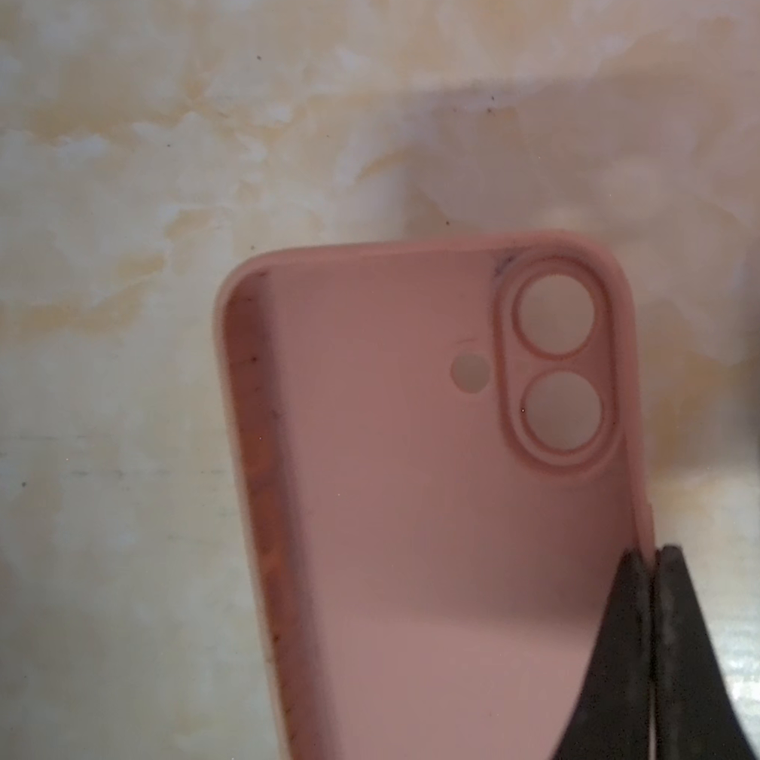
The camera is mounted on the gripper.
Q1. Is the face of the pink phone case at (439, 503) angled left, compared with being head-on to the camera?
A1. yes

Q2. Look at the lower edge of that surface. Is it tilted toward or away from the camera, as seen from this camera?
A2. away

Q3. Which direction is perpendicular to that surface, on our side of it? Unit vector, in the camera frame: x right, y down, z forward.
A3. (-0.52, 0.24, -0.82)

